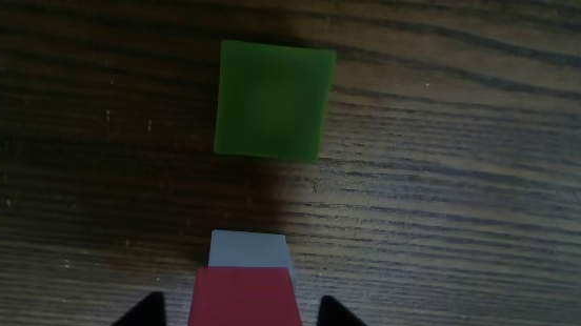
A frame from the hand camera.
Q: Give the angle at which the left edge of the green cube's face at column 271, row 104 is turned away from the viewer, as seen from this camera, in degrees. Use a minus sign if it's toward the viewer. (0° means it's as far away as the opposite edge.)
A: -4
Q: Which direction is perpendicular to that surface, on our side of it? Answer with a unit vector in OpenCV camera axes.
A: [0.12, 0.24, -0.96]
